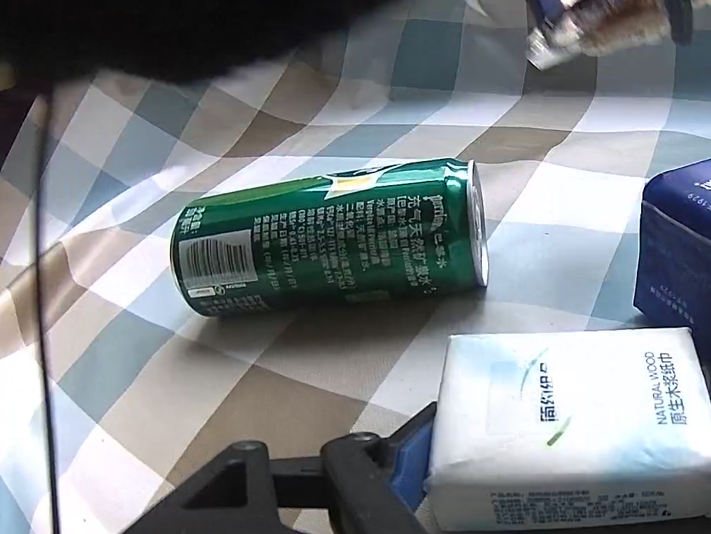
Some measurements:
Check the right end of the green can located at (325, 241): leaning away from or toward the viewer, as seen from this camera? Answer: toward
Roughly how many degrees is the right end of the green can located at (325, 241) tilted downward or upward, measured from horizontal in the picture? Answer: up by 7°
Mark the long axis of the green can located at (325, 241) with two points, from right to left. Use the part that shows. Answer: (485, 223) and (169, 264)
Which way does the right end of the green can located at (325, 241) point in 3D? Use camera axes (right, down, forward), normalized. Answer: [0.95, -0.10, -0.30]
